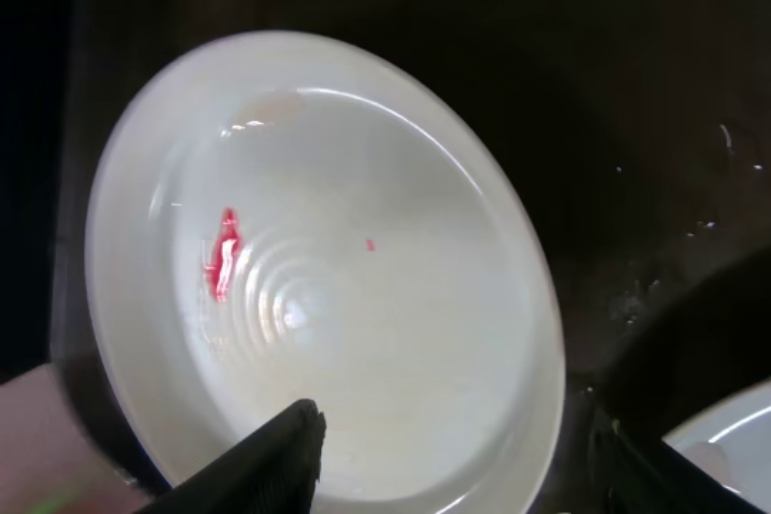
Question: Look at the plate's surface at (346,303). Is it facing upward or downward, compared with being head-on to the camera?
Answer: down

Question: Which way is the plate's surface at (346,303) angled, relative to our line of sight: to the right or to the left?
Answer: left

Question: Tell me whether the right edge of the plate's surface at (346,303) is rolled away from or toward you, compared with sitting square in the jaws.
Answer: toward

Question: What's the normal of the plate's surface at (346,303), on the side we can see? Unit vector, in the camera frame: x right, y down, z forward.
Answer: (-0.48, 0.14, -0.87)

